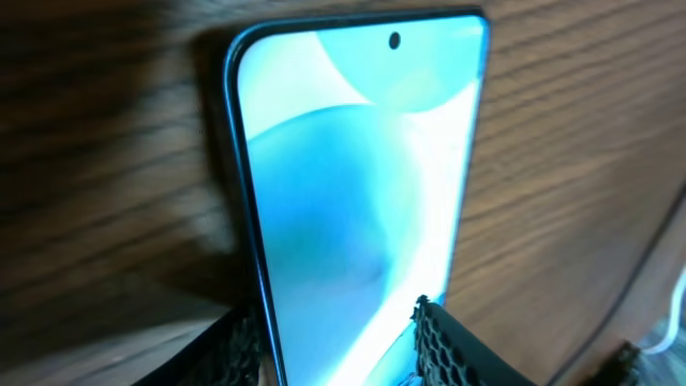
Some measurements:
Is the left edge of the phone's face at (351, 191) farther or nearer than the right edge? Nearer.
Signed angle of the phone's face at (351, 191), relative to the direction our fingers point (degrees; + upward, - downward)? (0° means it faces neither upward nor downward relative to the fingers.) -1
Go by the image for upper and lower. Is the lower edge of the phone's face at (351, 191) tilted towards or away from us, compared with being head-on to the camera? Away from us.
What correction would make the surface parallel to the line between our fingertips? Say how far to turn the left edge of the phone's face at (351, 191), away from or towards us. Turn it away from us by 30°.
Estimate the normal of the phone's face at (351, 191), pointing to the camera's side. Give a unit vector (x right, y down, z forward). x=0.50, y=0.40, z=-0.77
